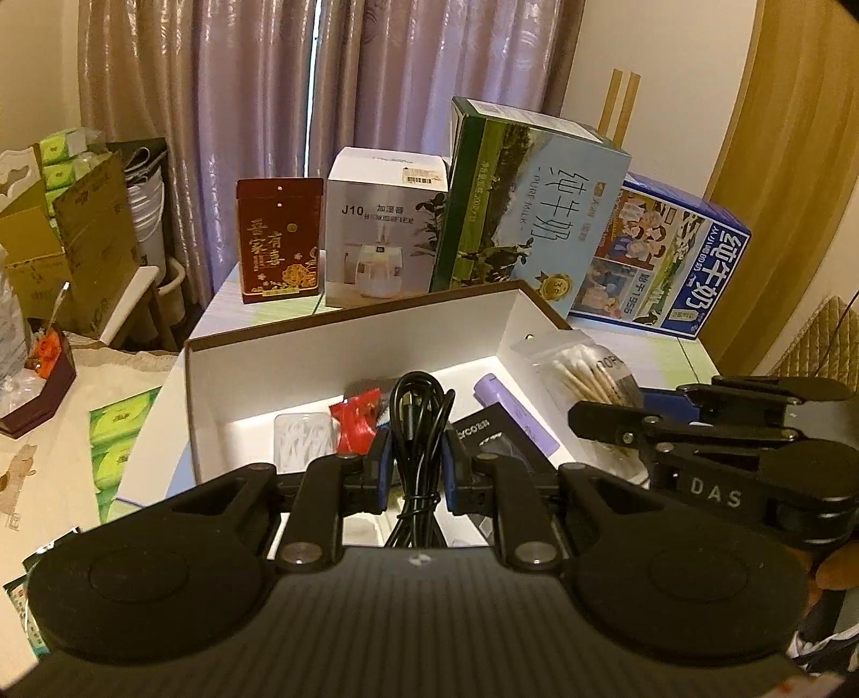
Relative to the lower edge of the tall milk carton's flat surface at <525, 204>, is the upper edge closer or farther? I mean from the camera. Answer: Closer.
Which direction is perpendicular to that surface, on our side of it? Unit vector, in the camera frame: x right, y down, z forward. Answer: [0.05, 0.71, -0.70]
